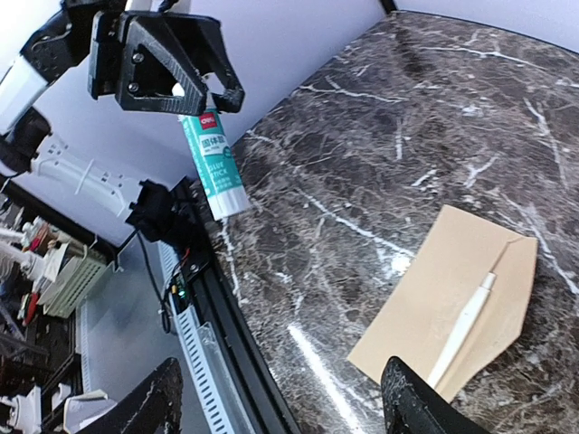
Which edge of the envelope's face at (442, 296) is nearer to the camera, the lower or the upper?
Lower
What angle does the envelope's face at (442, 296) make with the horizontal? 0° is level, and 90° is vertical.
1 deg
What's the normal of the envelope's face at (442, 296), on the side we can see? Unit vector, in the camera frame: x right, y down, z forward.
x=-0.52, y=-0.50, z=-0.69
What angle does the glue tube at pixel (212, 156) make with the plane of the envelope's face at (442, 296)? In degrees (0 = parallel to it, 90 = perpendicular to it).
47 deg
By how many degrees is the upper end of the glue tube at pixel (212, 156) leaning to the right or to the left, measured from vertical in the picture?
Left by 20 deg
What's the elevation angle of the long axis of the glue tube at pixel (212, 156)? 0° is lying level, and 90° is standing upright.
46 deg
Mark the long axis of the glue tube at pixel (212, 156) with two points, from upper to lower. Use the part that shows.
(192, 99) and (234, 213)
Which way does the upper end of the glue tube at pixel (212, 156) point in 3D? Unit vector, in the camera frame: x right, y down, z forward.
x=-0.35, y=-0.93, z=-0.11
